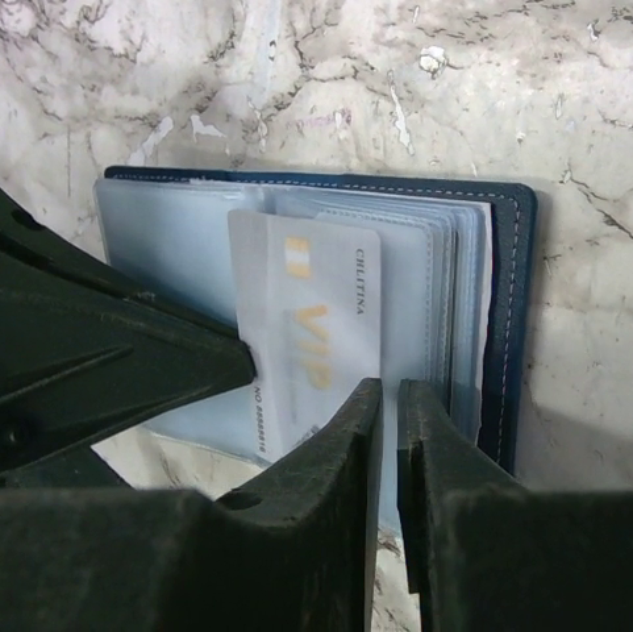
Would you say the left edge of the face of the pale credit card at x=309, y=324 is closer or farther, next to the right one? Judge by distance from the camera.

Farther

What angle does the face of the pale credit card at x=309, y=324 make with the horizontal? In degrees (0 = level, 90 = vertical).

7°

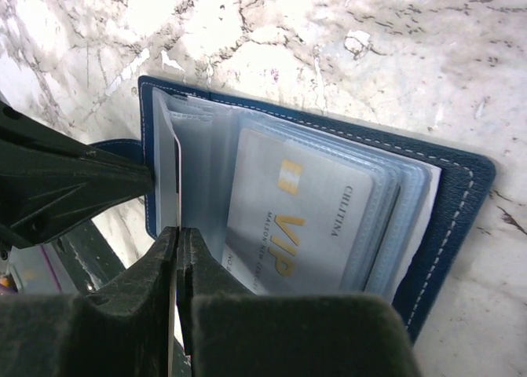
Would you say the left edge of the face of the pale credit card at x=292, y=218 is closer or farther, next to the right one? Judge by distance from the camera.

Farther

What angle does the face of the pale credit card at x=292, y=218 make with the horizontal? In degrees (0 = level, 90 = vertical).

3°

